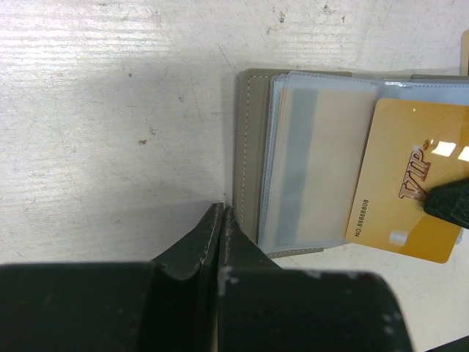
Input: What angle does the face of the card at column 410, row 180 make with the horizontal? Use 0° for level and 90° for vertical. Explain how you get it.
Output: Normal (right, down, forward): x=-0.31, y=0.31, z=-0.90
Up: x=0.32, y=0.30, z=-0.90
Result: 37°.
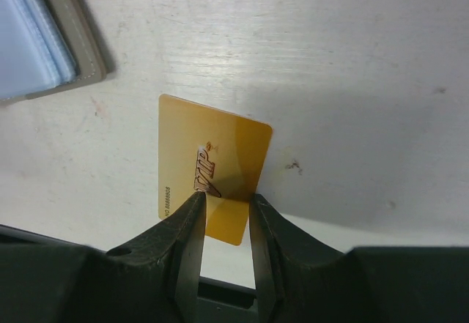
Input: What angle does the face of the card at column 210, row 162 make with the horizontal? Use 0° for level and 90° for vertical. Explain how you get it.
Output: Normal (right, down, forward): x=-0.28, y=0.55, z=-0.79
Up: x=-0.28, y=0.55, z=-0.79
Result: 0°.
